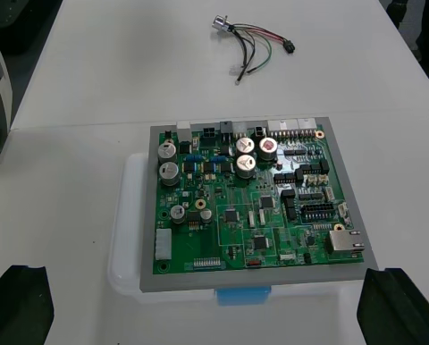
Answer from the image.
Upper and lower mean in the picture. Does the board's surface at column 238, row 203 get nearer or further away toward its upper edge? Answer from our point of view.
further away
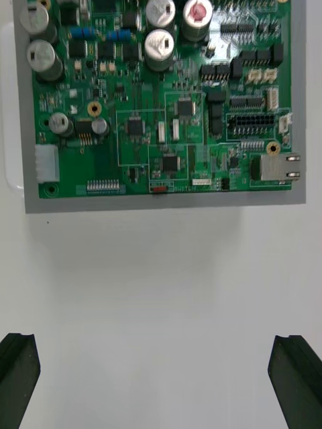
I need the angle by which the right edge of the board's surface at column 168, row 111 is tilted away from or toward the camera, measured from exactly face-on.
2 degrees away from the camera
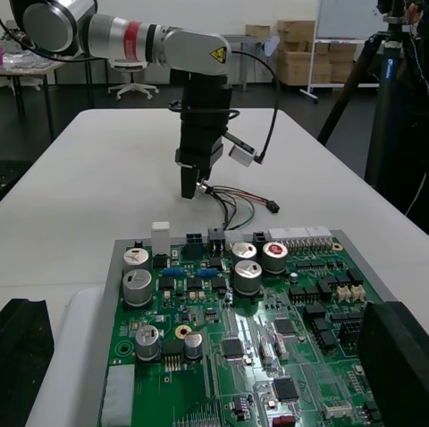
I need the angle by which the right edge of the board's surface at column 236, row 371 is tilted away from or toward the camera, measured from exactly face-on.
5 degrees away from the camera
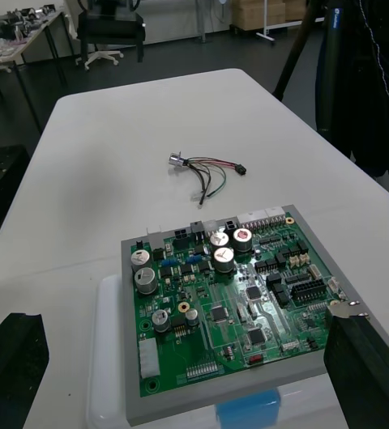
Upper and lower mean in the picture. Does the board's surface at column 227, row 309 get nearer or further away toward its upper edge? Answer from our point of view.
further away
